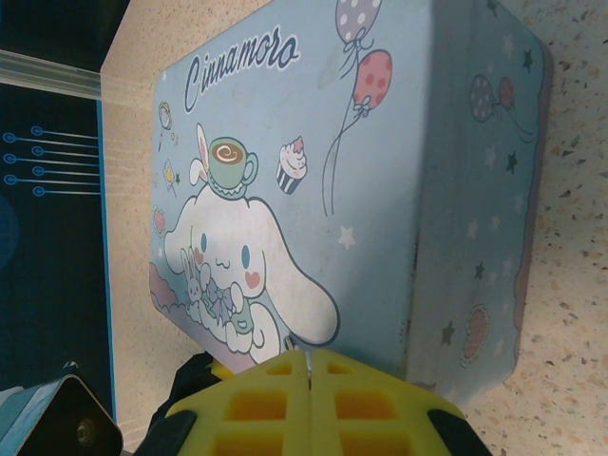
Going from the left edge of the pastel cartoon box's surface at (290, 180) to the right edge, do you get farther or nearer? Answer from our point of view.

Nearer.

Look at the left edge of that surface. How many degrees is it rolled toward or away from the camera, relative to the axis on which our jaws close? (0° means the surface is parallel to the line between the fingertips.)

49° away.

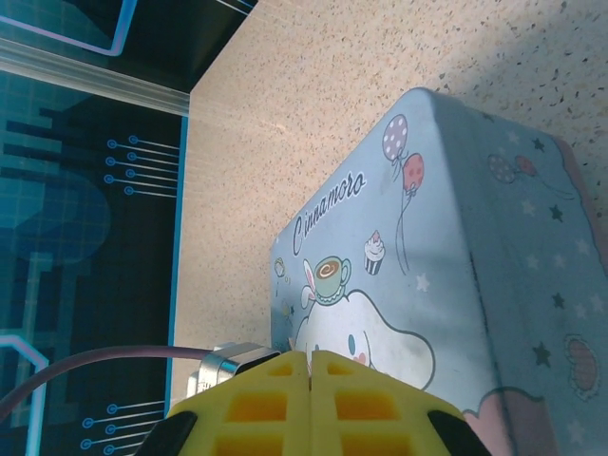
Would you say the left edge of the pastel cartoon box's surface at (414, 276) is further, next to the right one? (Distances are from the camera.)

Yes.

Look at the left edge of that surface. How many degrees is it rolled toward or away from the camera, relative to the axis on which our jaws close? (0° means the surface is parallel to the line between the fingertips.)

62° away.

